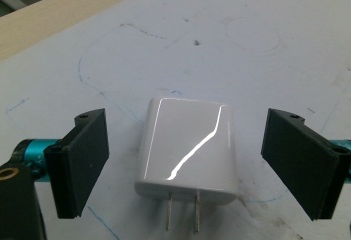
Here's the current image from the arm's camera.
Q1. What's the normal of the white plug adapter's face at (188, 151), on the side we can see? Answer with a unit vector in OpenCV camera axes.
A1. (0.06, -0.55, -0.83)

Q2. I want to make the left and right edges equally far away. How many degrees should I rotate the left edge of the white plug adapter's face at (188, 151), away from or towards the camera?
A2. Turn it away from the camera by 7°

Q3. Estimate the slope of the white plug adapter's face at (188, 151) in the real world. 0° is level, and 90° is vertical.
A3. 2°

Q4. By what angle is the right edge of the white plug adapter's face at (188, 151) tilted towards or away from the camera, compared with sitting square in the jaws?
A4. Away by 1°

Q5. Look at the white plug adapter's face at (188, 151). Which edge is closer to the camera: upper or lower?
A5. Lower

